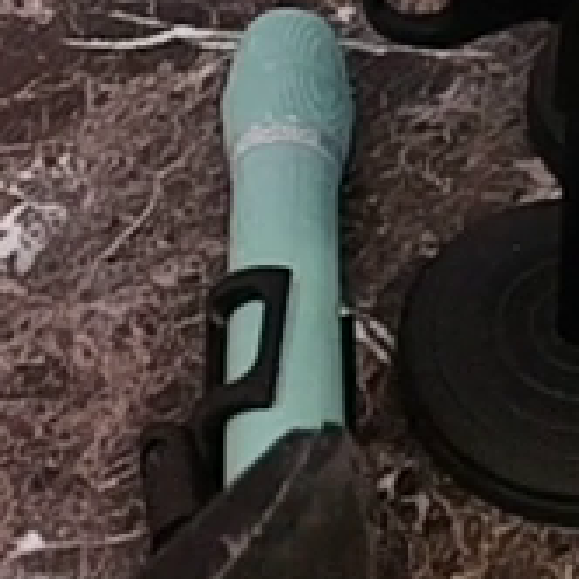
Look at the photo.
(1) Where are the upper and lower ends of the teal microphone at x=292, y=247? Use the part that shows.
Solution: x=283, y=11 and x=312, y=482
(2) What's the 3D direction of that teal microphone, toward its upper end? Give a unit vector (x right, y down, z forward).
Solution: (-0.03, -0.79, 0.62)
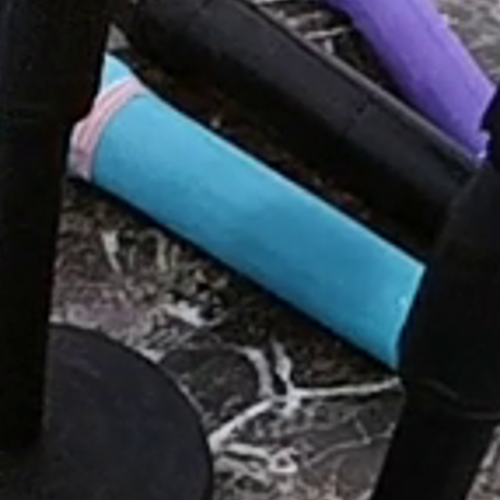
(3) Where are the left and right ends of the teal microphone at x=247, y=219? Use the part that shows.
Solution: x=72, y=111 and x=421, y=329
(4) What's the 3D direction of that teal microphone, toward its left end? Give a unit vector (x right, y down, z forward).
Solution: (-0.78, -0.50, 0.39)
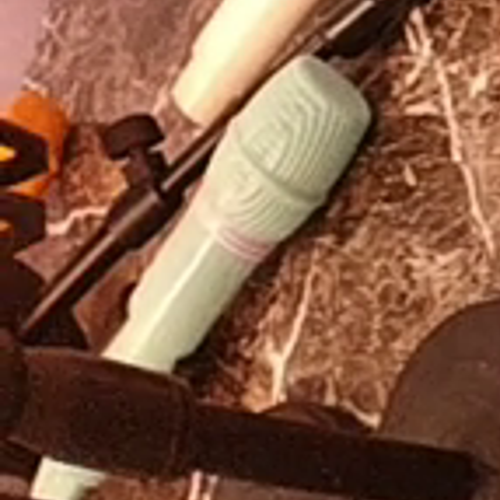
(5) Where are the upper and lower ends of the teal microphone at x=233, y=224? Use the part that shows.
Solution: x=343, y=77 and x=128, y=376
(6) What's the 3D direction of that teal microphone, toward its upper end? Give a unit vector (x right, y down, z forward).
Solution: (0.55, -0.69, -0.47)
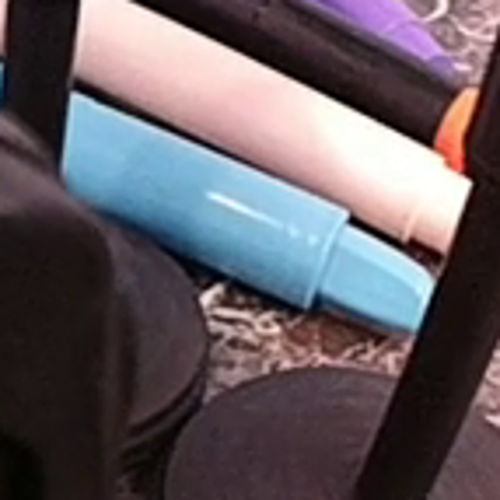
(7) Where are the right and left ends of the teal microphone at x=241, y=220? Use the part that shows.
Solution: x=424, y=312 and x=56, y=133
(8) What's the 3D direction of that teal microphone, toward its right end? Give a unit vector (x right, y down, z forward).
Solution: (0.90, 0.43, -0.10)
